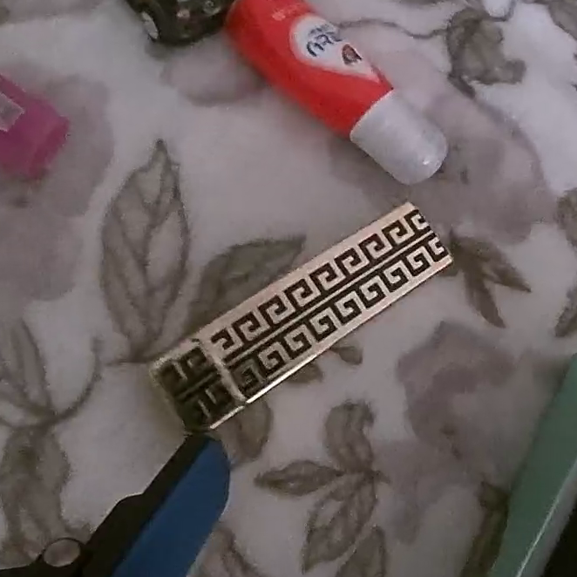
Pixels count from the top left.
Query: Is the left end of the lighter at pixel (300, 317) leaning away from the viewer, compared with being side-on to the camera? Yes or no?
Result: no
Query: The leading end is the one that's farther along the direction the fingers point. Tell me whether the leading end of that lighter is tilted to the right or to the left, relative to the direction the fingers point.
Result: right
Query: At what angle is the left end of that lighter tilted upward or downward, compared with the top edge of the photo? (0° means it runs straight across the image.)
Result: 35° down
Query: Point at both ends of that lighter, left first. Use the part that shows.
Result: (170, 409) and (434, 226)
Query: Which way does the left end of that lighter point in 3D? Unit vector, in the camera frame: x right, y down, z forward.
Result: (-0.82, 0.54, -0.21)
